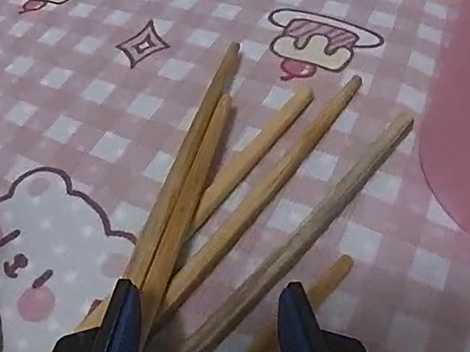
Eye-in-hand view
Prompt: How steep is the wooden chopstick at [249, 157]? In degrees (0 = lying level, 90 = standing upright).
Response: 1°.

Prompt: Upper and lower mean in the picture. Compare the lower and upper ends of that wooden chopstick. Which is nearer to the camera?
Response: Lower.

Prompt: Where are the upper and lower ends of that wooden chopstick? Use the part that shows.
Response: [310, 89] and [187, 226]

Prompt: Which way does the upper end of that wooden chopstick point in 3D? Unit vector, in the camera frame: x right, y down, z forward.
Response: x=0.59, y=-0.66, z=0.46

